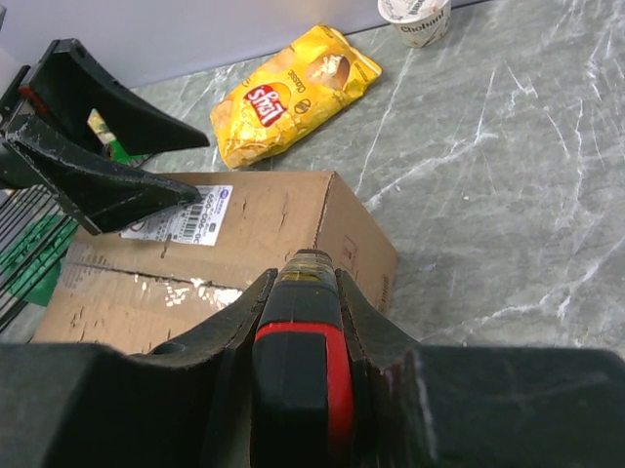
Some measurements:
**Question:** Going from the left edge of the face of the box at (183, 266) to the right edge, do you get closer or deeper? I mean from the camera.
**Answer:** closer

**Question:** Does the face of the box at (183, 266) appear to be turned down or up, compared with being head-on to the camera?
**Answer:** up

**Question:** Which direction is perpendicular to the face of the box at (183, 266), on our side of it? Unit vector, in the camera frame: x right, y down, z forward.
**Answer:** x=-0.43, y=-0.35, z=-0.84

